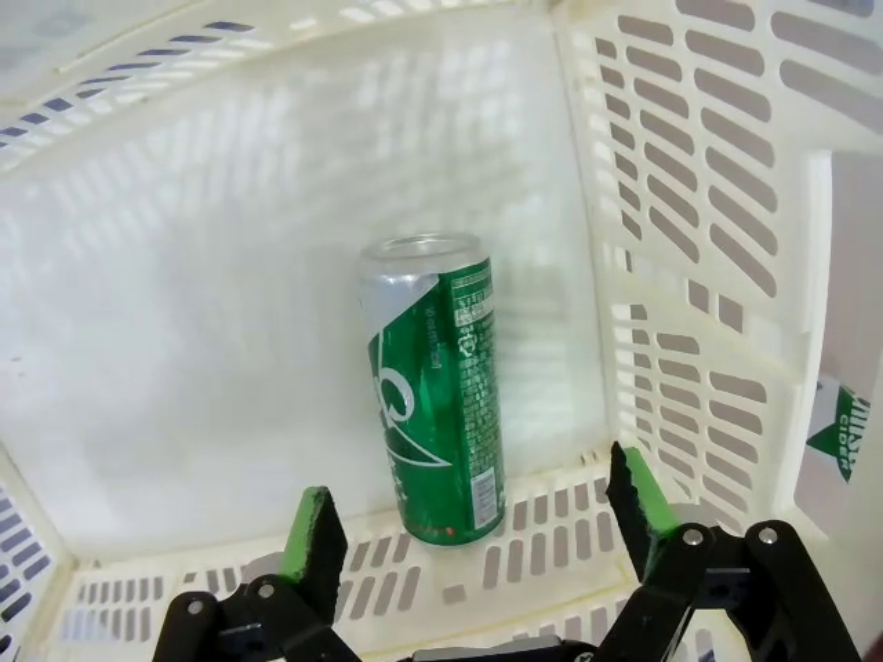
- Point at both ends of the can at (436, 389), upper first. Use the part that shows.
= (420, 235) and (453, 545)
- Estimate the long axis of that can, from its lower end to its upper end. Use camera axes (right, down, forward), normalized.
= [-0.09, -0.93, -0.36]
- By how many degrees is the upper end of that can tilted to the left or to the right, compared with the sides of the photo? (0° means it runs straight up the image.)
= left by 6°
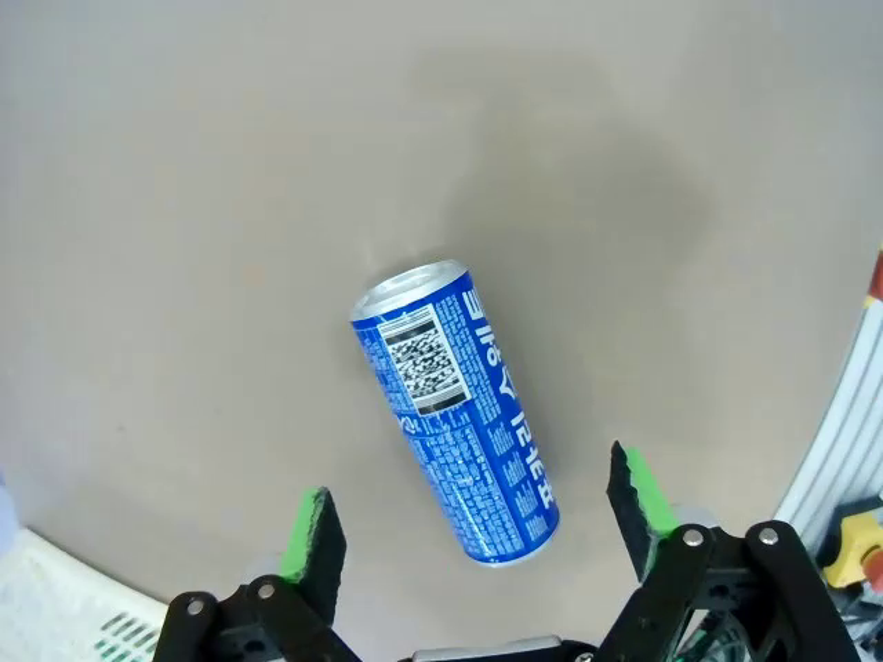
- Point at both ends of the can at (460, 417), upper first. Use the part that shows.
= (400, 274) and (521, 559)
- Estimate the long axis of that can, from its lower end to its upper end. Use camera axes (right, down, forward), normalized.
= [-0.37, -0.90, -0.21]
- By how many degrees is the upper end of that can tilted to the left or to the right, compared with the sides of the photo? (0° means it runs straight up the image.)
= left by 23°
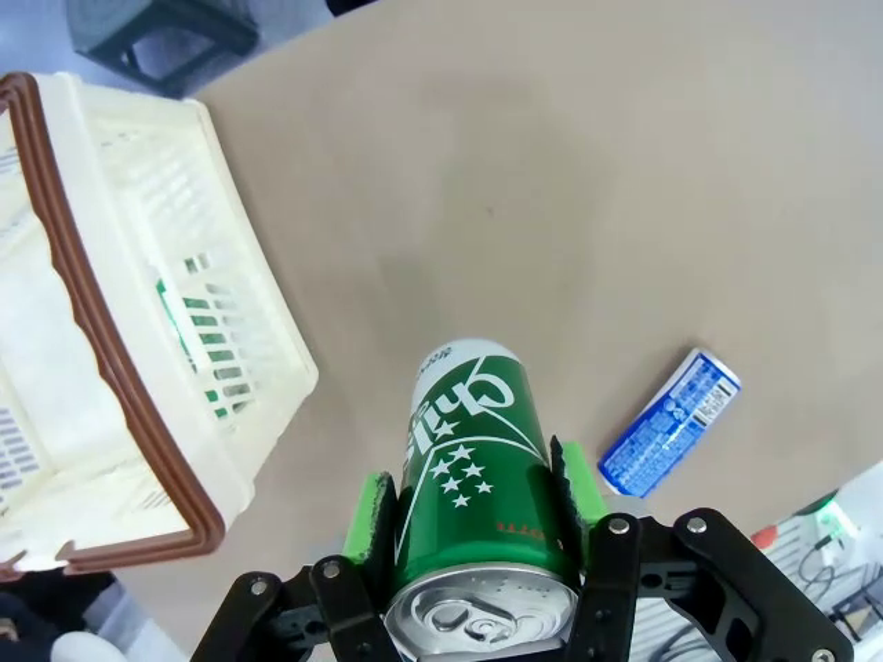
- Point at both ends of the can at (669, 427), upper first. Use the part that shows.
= (722, 362) and (614, 489)
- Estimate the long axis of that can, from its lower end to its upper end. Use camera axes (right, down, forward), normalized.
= [0.59, -0.79, -0.20]
